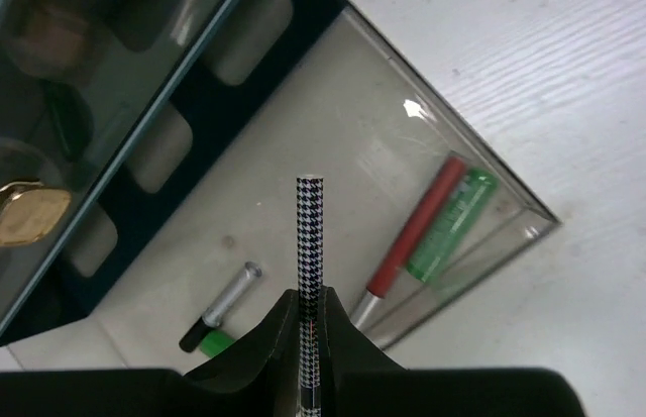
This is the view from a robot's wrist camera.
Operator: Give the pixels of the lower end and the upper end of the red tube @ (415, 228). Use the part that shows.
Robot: (372, 293) and (460, 159)
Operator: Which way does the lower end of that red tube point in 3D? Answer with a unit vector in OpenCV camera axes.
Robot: (-0.47, 0.84, 0.27)
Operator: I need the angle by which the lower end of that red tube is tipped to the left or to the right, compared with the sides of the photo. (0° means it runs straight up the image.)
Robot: 33° to the left
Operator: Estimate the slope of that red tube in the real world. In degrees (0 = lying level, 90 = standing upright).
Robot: 2°
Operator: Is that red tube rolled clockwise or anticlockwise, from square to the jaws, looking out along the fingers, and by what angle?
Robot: 32° clockwise
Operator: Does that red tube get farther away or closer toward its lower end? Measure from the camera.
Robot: farther away
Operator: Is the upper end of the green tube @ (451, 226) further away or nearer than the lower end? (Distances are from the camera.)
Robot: nearer
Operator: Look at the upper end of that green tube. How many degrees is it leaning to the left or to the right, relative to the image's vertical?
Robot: 33° to the right
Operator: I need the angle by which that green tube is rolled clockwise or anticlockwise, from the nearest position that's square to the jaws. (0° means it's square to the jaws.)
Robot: 29° clockwise
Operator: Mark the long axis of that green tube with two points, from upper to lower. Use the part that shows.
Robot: (486, 171) and (417, 278)
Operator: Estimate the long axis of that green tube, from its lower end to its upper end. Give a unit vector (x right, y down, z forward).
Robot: (0.43, -0.86, -0.28)
